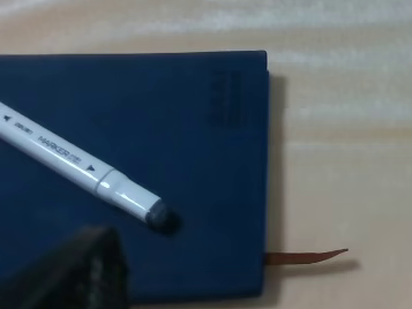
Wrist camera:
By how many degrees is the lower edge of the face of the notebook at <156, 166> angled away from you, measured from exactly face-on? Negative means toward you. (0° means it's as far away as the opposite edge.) -32
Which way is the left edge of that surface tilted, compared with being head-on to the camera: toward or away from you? Away from me.
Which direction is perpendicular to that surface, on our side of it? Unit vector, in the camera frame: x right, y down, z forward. x=-0.12, y=-0.53, z=-0.84
